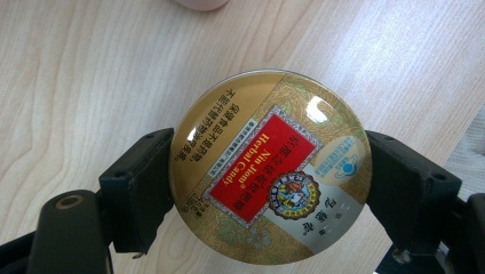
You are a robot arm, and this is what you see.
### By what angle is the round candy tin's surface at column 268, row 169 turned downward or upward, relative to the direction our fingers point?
7° up

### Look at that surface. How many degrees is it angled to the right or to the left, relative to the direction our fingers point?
2° left

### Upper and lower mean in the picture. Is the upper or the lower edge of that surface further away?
lower

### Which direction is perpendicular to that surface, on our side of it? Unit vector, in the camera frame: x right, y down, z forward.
(-0.03, 0.18, -0.98)

